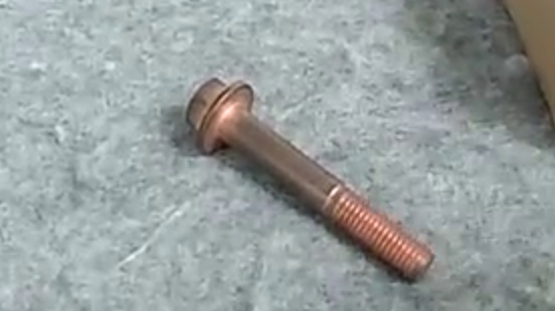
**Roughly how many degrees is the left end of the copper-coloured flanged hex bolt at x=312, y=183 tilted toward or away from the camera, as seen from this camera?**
away by 20°

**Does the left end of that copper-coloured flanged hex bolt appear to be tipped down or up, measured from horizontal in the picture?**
up

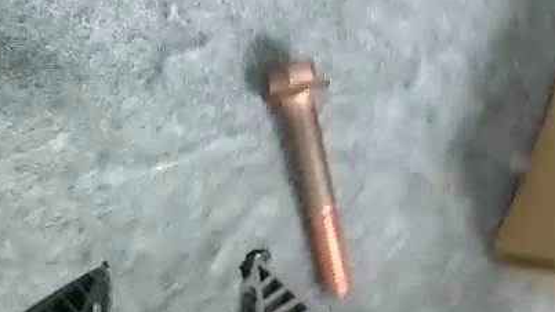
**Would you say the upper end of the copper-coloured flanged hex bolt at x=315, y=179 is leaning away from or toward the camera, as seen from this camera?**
toward

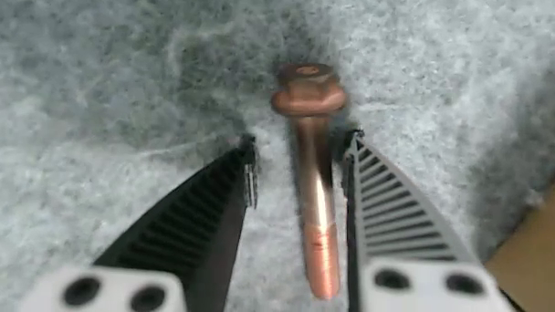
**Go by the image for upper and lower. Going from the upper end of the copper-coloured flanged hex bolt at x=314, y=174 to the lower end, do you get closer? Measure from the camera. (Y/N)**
N

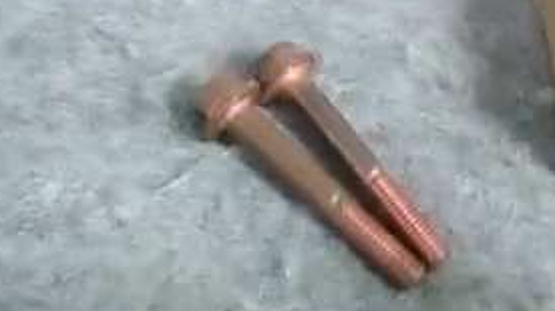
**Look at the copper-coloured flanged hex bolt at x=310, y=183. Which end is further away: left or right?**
left

